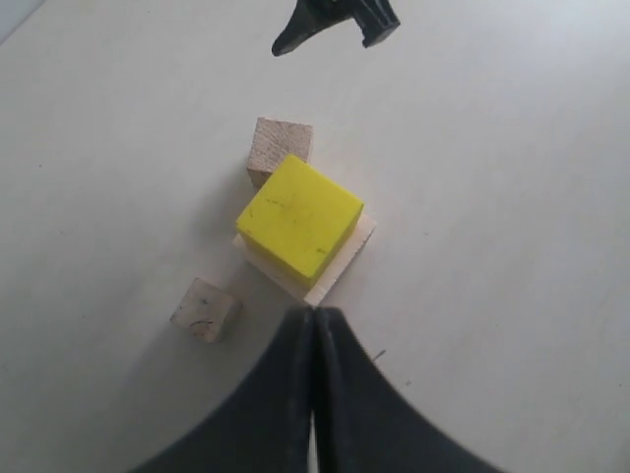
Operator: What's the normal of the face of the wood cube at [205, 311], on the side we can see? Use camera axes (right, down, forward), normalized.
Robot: [0.02, -0.22, -0.97]
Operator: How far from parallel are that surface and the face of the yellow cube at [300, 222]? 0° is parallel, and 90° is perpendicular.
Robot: 2°
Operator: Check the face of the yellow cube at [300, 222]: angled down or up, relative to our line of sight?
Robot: up
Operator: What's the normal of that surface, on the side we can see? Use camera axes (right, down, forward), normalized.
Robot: [-0.02, -0.20, -0.98]
